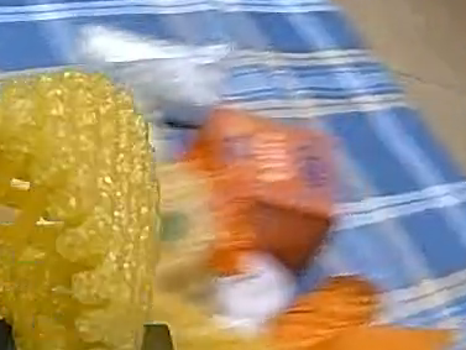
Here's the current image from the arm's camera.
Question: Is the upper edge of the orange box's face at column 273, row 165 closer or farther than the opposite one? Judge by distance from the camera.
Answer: farther

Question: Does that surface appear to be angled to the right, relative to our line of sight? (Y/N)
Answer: Y

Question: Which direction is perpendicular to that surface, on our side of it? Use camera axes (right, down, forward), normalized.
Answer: [0.36, -0.66, -0.66]

